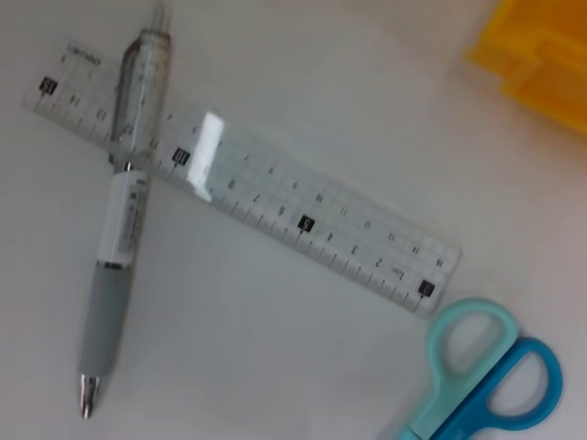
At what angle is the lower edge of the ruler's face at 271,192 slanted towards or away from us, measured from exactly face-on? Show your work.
Normal (right, down, forward): x=-0.01, y=-0.03, z=-1.00
Result: Towards us by 5°.
